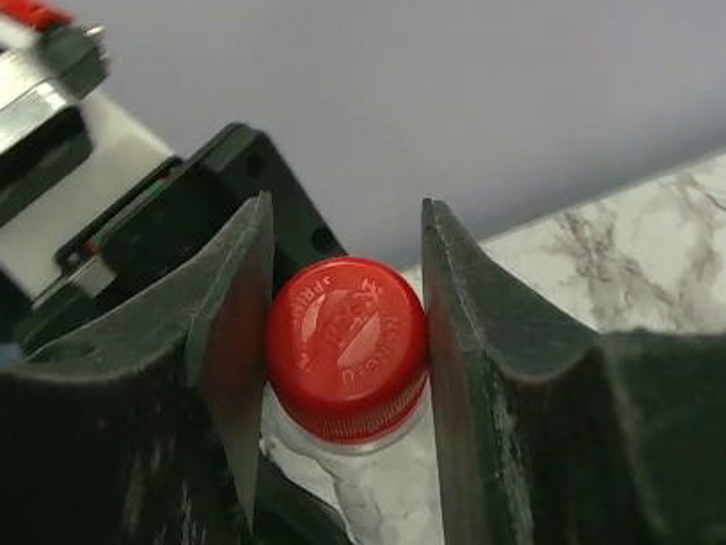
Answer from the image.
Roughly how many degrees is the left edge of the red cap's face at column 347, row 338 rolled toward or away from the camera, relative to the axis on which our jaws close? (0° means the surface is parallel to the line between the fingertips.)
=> 11 degrees away from the camera
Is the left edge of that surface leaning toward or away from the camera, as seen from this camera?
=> Away from the camera
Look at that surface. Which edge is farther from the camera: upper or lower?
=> The upper edge
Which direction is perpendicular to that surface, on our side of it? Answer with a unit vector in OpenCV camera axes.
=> x=-0.23, y=-0.37, z=-0.90
